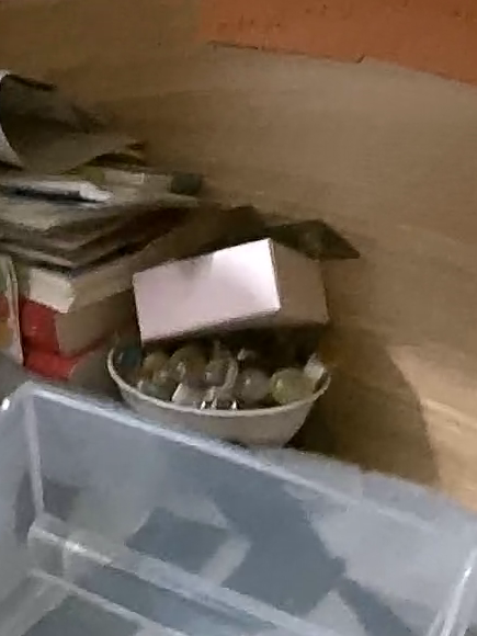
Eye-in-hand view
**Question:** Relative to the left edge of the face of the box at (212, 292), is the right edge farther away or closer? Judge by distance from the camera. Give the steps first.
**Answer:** Normal (right, down, forward): (-0.40, 0.03, -0.91)
Result: Closer.

